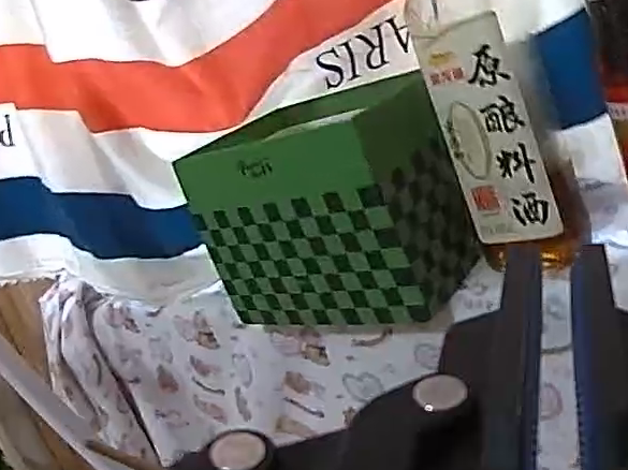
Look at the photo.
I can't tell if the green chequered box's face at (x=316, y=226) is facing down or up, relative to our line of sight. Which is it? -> Down
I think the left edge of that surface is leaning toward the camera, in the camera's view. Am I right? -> No
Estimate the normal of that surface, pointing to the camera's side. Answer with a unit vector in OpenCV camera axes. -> x=-0.56, y=0.46, z=-0.69
